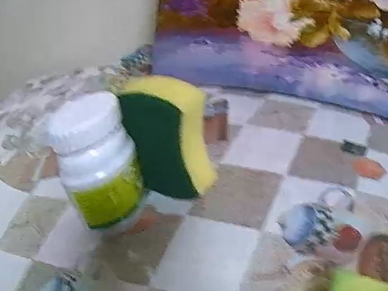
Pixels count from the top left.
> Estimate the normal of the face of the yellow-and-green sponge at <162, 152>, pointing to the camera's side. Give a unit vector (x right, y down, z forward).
x=-0.47, y=0.57, z=-0.67
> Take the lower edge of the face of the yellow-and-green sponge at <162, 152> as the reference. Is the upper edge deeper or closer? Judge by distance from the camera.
Closer
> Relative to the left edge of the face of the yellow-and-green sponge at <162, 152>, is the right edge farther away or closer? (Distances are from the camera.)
Closer
